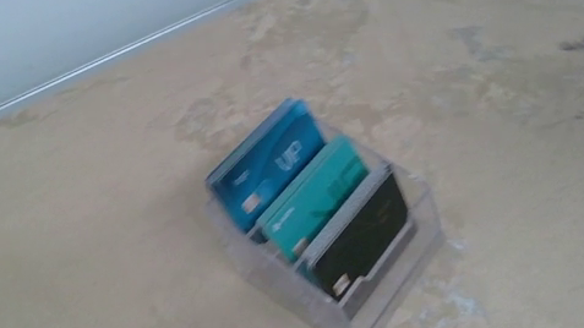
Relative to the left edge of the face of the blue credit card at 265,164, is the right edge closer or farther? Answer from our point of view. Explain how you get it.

Normal (right, down, forward): (0.63, -0.02, -0.78)
Result: Farther

